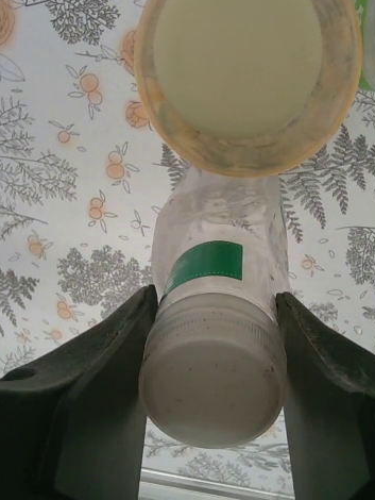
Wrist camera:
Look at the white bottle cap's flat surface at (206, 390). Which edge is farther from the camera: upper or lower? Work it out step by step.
Normal (right, down, forward): x=-0.10, y=0.33, z=-0.94
Result: Lower
